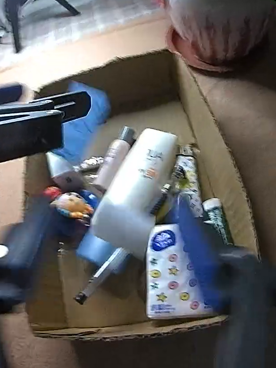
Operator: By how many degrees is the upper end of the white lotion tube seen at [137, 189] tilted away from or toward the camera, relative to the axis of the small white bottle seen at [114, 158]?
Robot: 3 degrees away
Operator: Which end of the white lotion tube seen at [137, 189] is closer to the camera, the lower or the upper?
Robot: lower
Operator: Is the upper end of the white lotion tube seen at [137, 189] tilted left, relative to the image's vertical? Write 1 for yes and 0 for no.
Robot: 0
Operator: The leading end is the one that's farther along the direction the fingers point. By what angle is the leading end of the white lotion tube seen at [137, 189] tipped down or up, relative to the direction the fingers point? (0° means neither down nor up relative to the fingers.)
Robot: 41 degrees up
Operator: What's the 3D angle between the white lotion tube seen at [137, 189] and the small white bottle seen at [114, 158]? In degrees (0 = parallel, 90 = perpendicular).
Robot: 4 degrees
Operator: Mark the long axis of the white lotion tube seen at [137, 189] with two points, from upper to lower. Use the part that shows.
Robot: [159, 129] and [112, 248]
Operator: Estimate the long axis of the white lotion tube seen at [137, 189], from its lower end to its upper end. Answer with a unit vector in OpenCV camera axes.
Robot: (0.33, -0.86, 0.40)
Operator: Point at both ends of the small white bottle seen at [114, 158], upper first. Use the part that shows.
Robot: [130, 127] and [98, 188]
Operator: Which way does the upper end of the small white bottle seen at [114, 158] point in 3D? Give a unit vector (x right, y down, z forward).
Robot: (0.39, -0.85, 0.35)
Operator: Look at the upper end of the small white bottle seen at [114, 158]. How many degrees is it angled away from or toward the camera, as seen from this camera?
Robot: 24 degrees away
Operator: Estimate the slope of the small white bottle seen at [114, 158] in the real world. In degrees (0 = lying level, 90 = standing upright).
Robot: 2 degrees
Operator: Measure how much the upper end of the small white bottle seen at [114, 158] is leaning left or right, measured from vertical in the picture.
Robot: 28 degrees right
